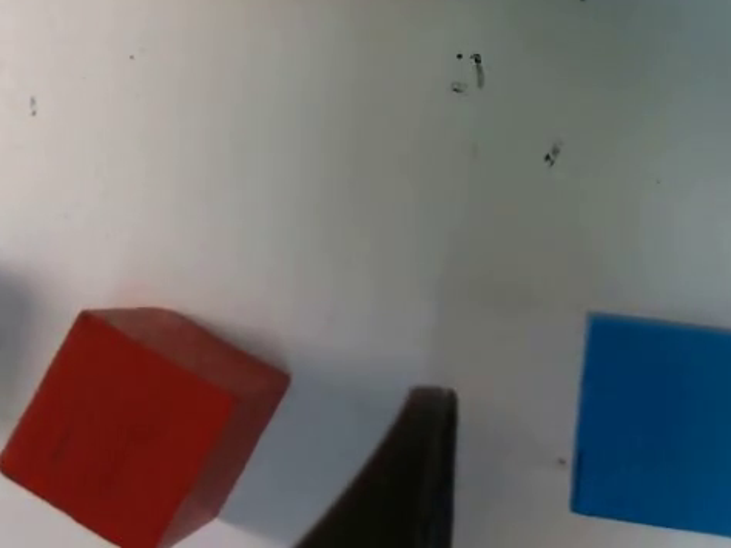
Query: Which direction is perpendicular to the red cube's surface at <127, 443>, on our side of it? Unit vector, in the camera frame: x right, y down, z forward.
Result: [-0.21, -0.01, -0.98]
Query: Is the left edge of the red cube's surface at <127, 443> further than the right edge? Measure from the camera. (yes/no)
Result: Yes
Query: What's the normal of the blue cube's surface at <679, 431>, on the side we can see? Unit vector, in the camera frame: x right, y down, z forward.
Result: [-0.23, -0.03, -0.97]
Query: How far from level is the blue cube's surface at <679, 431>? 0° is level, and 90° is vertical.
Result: 1 deg
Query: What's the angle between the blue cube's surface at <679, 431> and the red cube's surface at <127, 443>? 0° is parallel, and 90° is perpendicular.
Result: 2 deg
